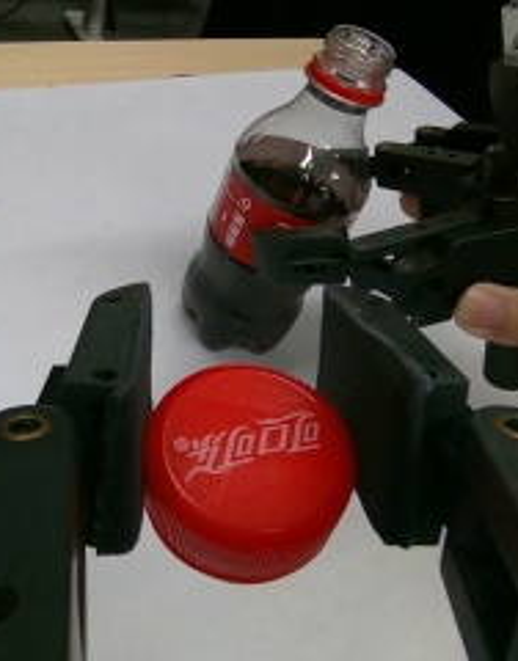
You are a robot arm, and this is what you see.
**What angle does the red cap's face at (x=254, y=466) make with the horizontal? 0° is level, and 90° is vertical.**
13°

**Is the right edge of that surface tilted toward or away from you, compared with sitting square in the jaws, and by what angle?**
away by 4°

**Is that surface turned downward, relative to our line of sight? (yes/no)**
no

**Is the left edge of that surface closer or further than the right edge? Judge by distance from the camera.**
closer

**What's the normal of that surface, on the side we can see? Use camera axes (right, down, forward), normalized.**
[0.16, -0.58, -0.80]

